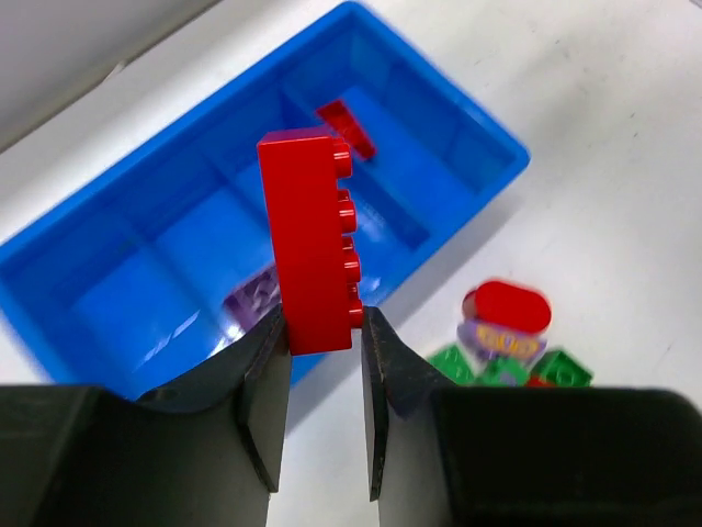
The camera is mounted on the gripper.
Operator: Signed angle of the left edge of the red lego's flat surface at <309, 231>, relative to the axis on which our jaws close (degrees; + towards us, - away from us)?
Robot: 6
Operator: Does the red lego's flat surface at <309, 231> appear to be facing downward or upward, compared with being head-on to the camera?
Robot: downward
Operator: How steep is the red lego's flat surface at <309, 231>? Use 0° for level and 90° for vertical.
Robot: 39 deg
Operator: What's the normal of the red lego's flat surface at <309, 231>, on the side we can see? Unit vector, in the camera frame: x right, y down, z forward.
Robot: [0.11, 0.38, -0.92]
